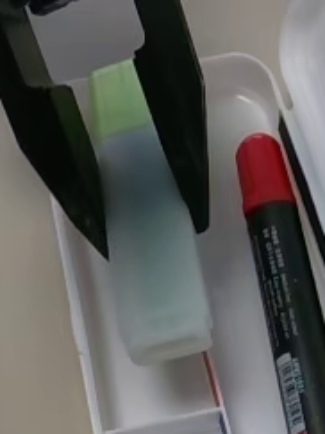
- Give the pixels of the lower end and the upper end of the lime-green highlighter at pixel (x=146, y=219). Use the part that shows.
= (x=175, y=359) and (x=113, y=64)
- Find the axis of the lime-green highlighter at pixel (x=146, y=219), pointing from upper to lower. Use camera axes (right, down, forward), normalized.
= x=0.18, y=0.80, z=-0.58
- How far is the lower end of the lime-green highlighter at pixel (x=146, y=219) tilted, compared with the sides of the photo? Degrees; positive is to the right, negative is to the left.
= 12
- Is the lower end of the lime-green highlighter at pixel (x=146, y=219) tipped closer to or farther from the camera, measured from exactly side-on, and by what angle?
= closer by 37 degrees
